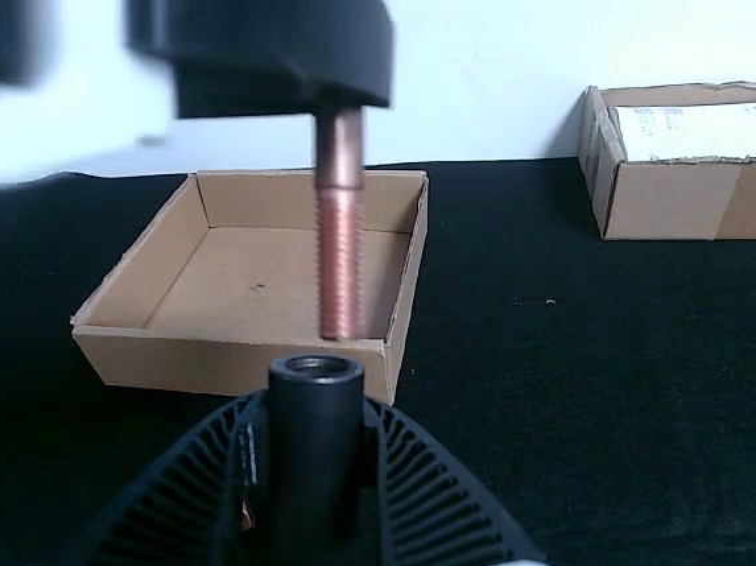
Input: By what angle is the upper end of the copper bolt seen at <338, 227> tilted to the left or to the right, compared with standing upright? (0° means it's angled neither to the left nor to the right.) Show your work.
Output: Ends: upper <336, 107>; lower <341, 339>
Axis, lower to upper (right, down, forward): [-0.01, -0.98, -0.20]
Up: [-0.07, -0.78, -0.62]
Result: right by 7 degrees
